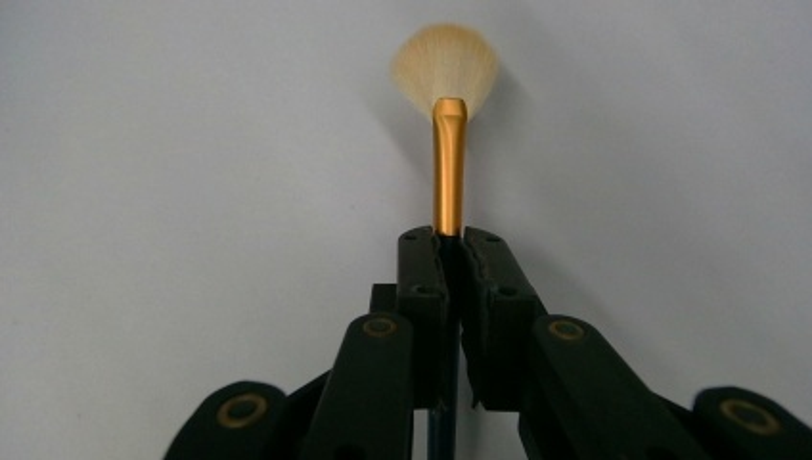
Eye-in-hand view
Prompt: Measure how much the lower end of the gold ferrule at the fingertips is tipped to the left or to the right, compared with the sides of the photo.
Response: left by 1°

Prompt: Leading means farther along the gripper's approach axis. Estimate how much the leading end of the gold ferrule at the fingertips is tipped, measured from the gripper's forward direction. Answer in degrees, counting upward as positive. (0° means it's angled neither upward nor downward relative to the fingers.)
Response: 75

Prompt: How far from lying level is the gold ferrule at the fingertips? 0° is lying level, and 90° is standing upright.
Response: 10°

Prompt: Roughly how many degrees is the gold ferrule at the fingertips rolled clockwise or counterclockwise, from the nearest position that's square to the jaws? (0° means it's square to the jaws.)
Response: 0°

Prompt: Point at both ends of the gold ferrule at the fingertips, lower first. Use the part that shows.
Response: x=447, y=234 and x=449, y=98

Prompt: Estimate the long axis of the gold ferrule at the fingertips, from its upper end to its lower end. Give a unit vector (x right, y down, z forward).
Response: x=-0.01, y=1.00, z=0.04

